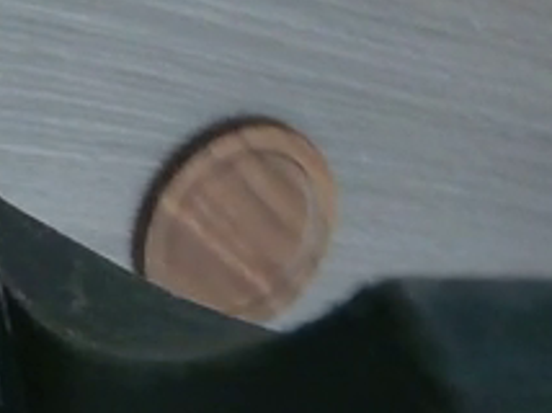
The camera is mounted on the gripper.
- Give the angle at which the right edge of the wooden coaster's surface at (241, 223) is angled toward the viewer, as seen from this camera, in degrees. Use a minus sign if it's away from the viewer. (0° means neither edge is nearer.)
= -43
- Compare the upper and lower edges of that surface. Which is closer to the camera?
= Upper.
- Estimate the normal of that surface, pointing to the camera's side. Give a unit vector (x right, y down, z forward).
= (0.65, 0.37, -0.66)
